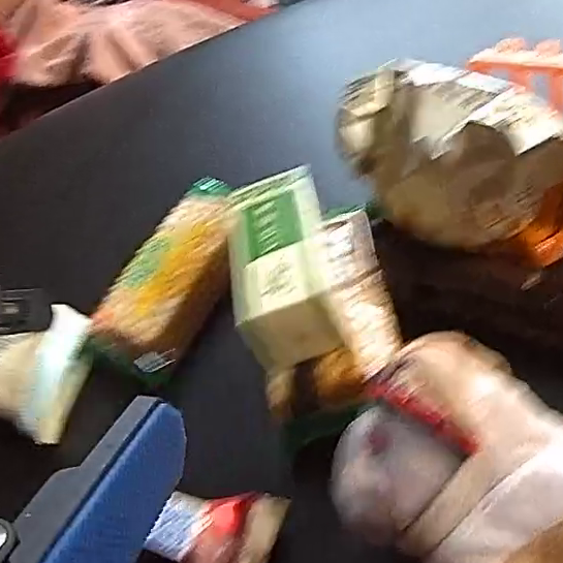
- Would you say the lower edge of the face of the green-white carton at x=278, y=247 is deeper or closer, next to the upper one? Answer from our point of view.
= Closer
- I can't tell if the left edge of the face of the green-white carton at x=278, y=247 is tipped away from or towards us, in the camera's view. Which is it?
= Away from us
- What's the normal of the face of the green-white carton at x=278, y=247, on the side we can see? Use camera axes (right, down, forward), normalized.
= (-0.37, -0.62, -0.69)
